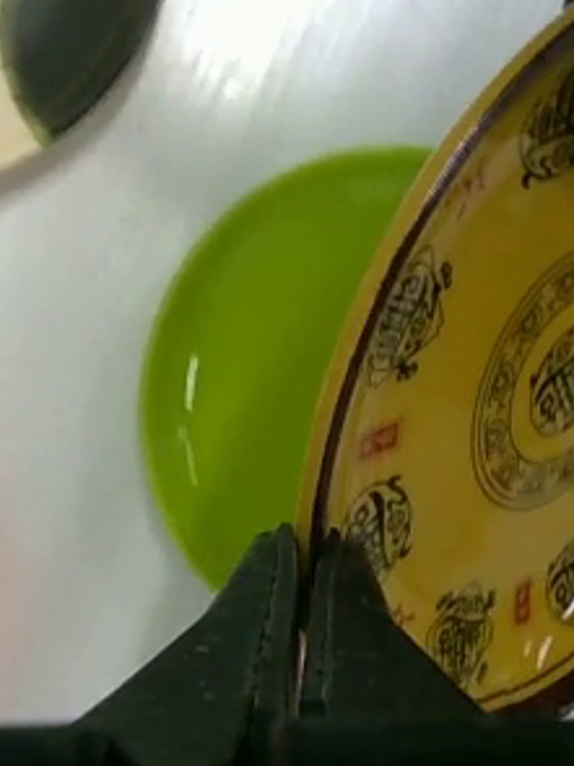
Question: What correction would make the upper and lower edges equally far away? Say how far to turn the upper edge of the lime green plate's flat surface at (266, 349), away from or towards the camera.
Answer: turn it 3 deg away from the camera

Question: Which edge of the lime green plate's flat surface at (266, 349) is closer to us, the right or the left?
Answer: left

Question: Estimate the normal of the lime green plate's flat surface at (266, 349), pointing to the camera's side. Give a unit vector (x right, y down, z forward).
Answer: (0.16, 0.08, -0.98)

